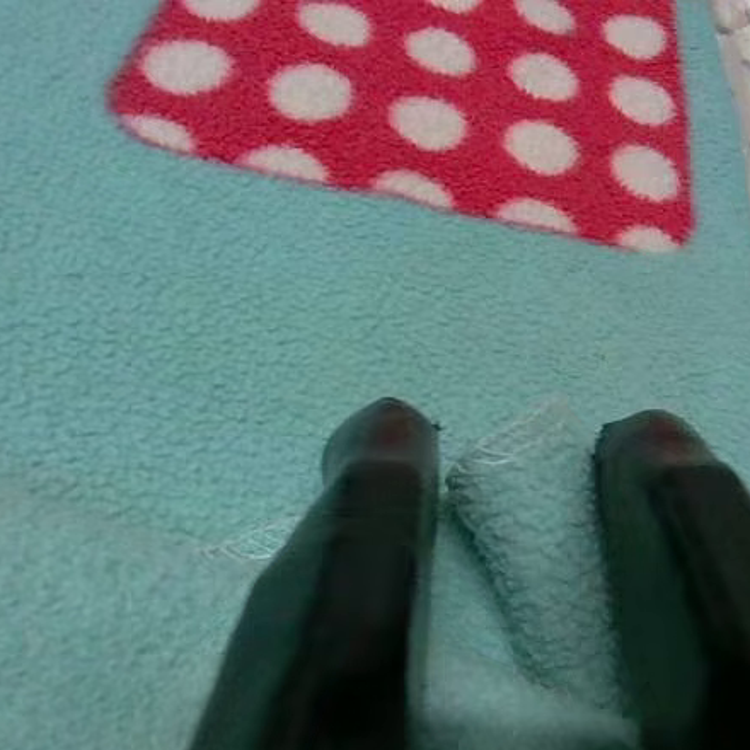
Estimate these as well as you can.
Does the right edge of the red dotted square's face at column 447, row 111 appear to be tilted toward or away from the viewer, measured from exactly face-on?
Away from the viewer
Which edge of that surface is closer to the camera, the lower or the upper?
The lower edge
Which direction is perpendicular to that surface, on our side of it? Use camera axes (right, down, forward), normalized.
[0.14, -0.54, -0.83]
